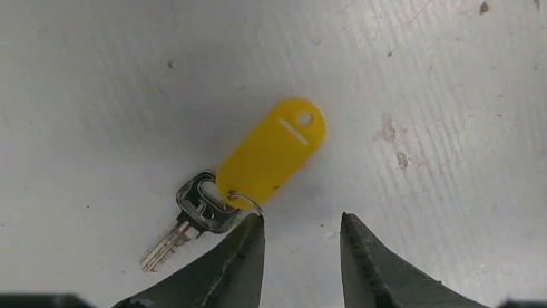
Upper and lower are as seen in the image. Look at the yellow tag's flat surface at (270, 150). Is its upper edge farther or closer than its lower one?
Closer

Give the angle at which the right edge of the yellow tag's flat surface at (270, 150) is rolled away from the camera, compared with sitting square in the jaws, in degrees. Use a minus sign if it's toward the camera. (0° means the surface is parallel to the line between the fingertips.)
5

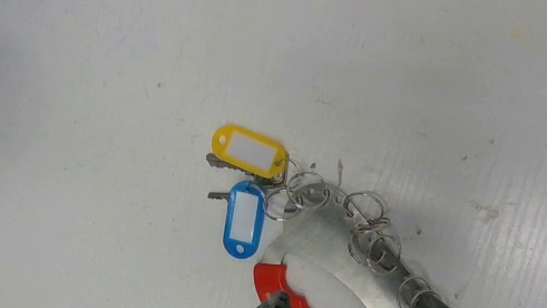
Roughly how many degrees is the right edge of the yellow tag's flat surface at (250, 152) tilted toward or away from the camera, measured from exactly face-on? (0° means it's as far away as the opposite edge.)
Toward by 25 deg

